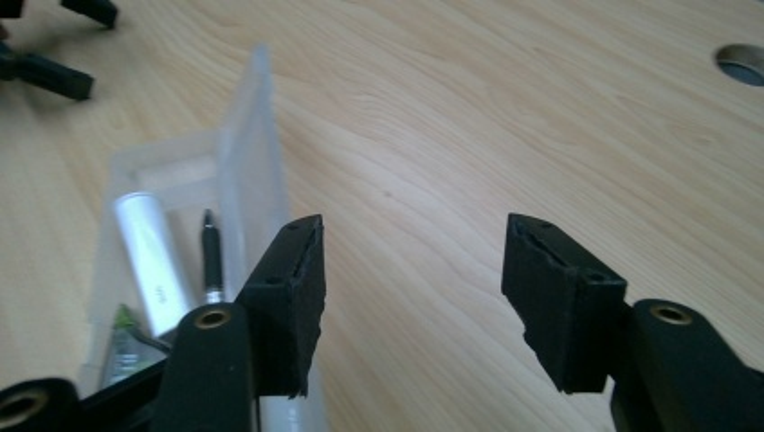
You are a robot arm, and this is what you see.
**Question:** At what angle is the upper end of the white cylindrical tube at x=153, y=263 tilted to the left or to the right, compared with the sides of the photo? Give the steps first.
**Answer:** Ends: upper x=134, y=193; lower x=172, y=332
Result: 15 deg left.

